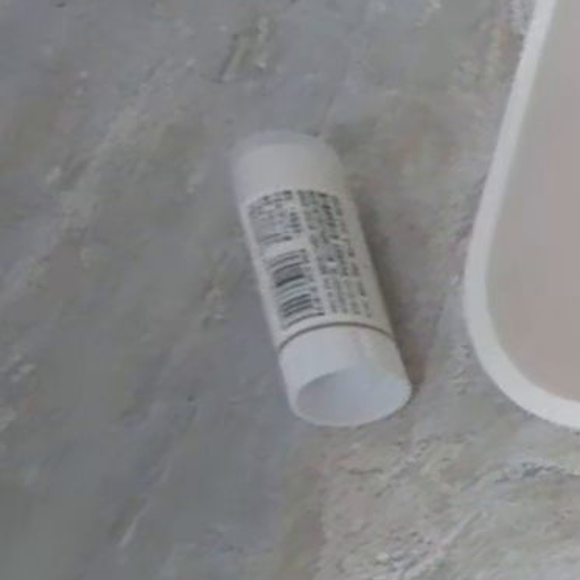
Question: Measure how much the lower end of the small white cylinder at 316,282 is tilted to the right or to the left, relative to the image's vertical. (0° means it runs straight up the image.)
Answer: 17° right.

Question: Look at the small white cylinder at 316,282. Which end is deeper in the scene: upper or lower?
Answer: Upper.

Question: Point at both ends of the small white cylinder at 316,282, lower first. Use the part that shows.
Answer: 360,424 and 270,131

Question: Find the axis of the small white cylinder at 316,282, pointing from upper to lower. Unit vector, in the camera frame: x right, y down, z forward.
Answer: [0.13, 0.74, -0.66]

